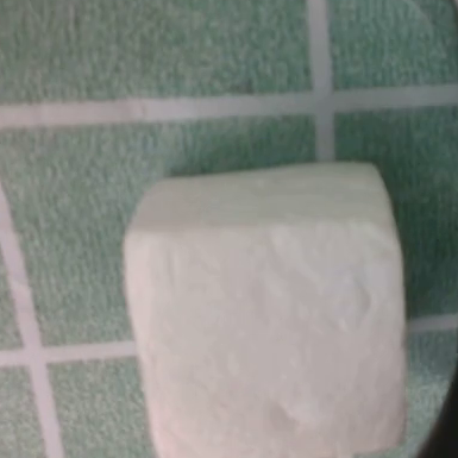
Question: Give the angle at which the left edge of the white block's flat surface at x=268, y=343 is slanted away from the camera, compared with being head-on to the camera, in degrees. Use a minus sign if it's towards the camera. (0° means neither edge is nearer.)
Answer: 1

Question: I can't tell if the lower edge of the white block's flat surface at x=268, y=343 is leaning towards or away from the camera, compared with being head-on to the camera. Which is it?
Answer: Away from the camera.

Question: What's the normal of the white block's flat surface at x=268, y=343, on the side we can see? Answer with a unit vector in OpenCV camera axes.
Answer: [-0.08, 0.30, -0.95]

